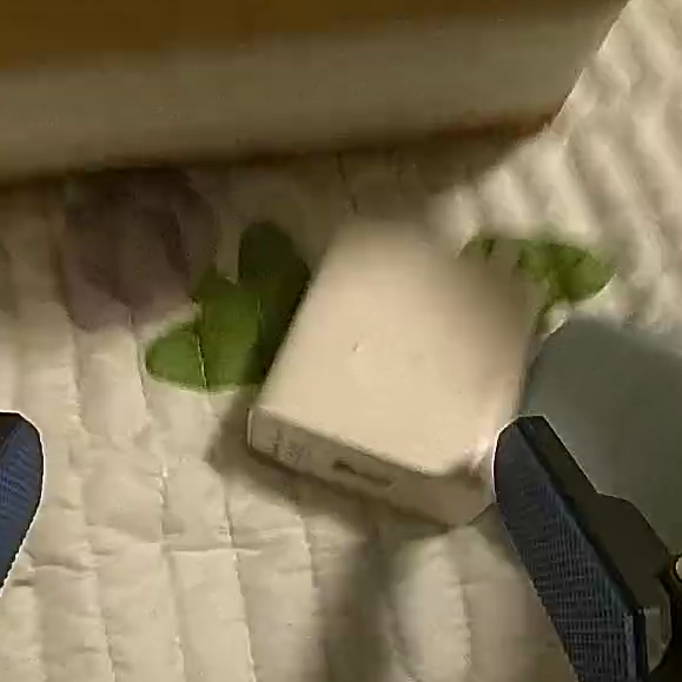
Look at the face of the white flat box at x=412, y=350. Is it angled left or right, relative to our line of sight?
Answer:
right
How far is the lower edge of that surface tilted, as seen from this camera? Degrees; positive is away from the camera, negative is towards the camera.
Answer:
-25
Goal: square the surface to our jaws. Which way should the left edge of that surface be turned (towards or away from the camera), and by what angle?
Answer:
turn it away from the camera by 1 degree
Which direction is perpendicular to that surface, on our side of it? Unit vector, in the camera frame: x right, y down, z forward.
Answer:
[0.12, -0.43, -0.89]
